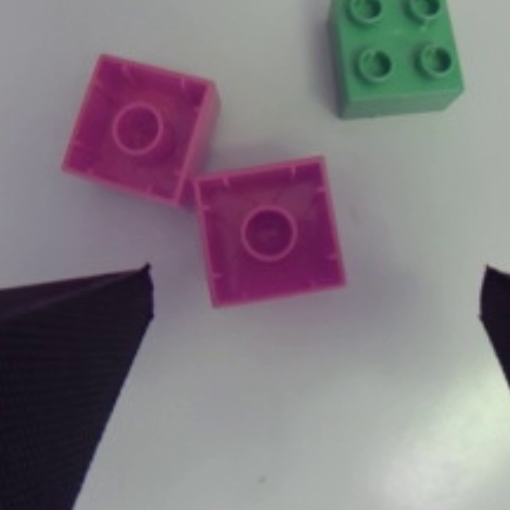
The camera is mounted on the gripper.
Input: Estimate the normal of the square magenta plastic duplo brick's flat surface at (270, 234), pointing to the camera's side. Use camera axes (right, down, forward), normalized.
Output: x=-0.03, y=0.01, z=-1.00
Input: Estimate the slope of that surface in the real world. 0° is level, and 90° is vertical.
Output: 1°
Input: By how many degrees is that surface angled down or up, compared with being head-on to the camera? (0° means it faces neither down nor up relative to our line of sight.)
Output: 2° up
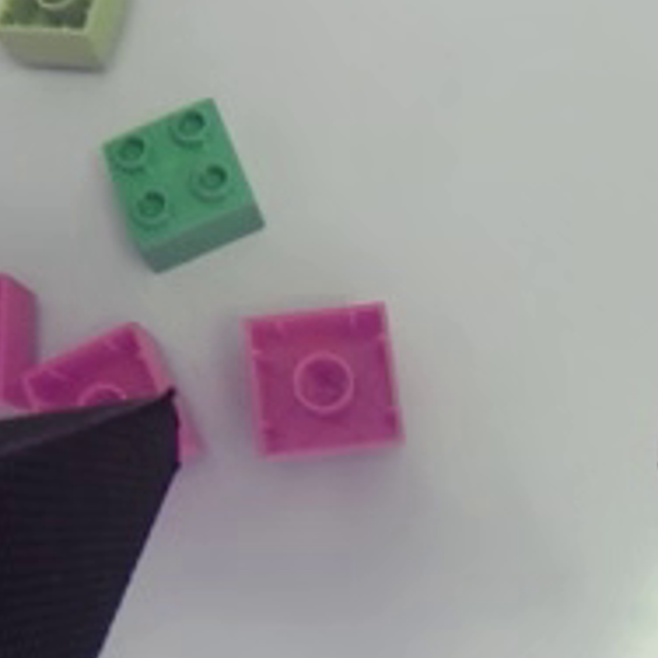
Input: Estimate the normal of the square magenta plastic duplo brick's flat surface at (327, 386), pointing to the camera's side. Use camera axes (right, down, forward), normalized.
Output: x=-0.11, y=-0.24, z=-0.96
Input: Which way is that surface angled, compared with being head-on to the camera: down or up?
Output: up
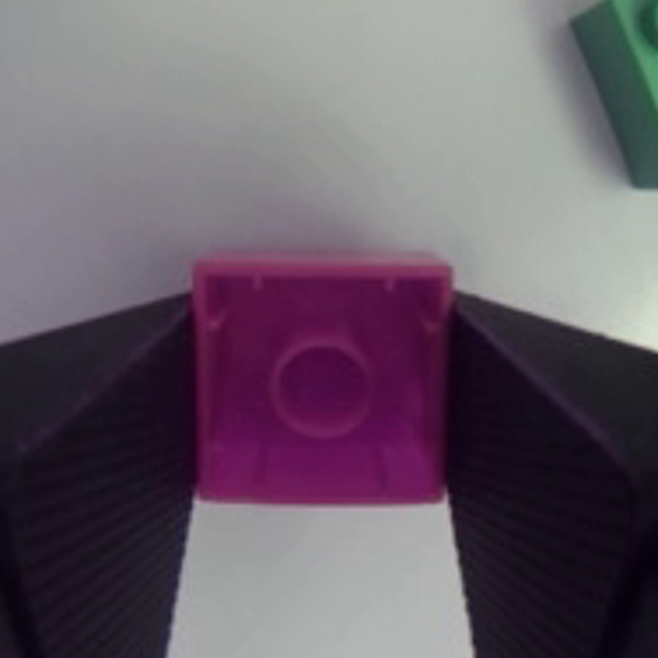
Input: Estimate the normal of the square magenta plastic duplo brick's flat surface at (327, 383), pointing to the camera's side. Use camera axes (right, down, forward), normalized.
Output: x=-0.03, y=0.23, z=-0.97
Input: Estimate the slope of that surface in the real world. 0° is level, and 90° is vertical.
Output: 5°
